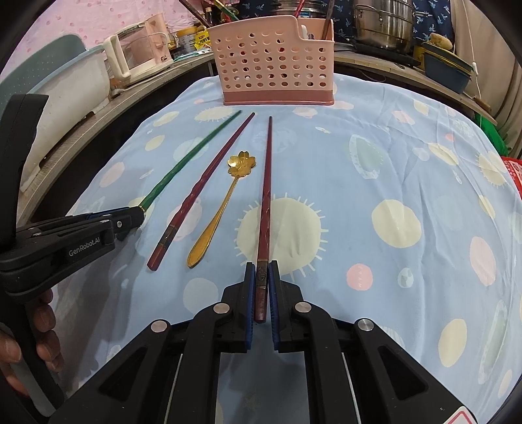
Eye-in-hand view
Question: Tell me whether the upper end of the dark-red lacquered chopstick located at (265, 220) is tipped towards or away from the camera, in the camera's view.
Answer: Away

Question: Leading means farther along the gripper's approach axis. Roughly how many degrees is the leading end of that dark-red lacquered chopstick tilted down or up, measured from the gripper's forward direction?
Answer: 38 deg up

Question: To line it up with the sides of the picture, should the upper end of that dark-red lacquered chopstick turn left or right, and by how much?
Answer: Turn it 3 deg left

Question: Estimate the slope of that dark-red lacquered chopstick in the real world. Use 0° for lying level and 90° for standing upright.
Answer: 2 deg

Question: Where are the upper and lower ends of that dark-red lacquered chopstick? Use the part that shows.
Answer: (270, 116) and (259, 323)

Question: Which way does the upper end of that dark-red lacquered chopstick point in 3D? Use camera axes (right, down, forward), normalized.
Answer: x=0.06, y=-0.77, z=0.63

